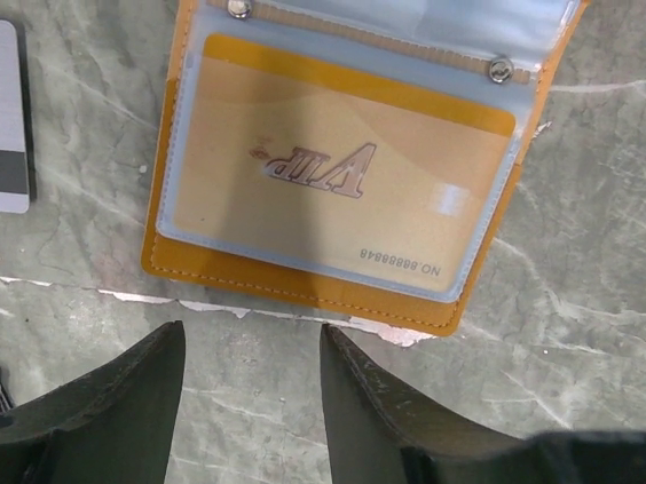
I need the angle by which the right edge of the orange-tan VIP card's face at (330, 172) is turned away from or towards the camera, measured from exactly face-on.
away by 5°

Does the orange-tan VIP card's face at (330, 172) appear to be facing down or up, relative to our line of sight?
down

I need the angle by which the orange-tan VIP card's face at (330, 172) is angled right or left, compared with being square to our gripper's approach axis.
left by 1°

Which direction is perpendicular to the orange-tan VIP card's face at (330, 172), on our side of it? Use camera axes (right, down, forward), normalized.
[0.07, 0.30, -0.95]

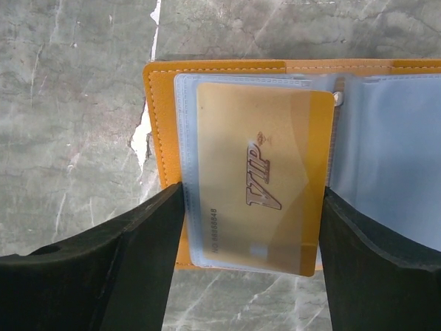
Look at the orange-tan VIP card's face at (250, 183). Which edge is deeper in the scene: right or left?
left

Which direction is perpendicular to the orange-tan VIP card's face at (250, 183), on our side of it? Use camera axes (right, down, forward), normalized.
[-0.25, 0.36, -0.90]

